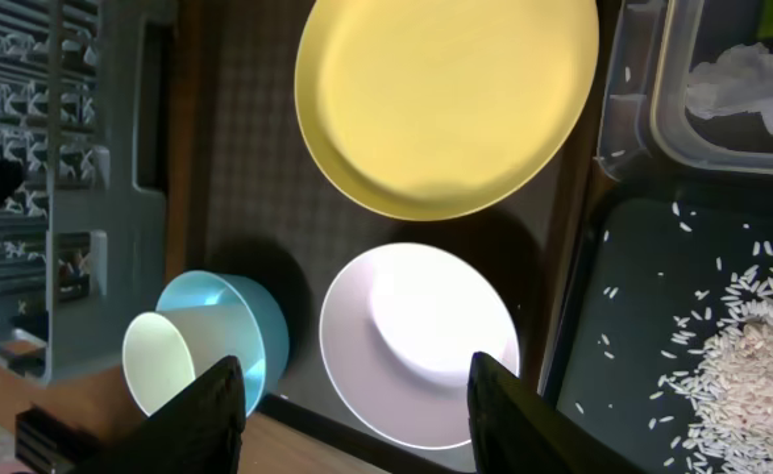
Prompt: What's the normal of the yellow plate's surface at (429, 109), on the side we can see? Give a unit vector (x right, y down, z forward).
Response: [-0.41, 0.07, -0.91]

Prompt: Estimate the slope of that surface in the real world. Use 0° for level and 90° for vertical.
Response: 1 degree

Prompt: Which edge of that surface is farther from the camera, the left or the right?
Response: The left edge

